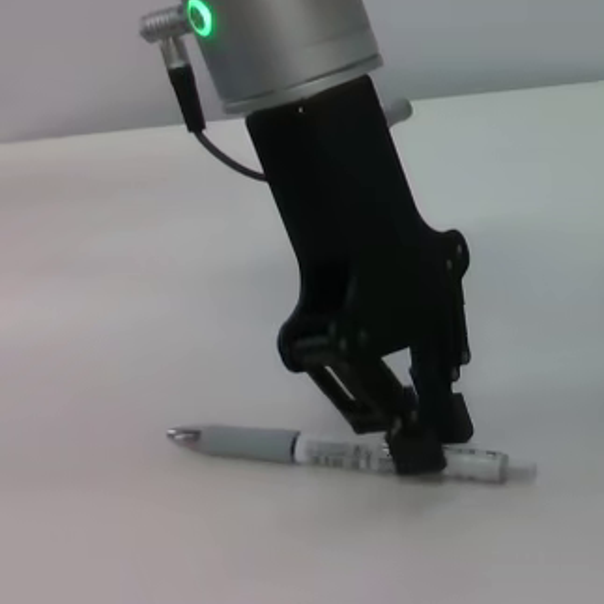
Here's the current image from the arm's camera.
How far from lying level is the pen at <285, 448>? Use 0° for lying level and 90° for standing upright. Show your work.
Ends: right <398, 459>; left <166, 436>
Axis, left to right (right, down, forward): (0.90, 0.09, -0.43)
Up: (-0.10, -0.89, -0.45)
Result: 2°
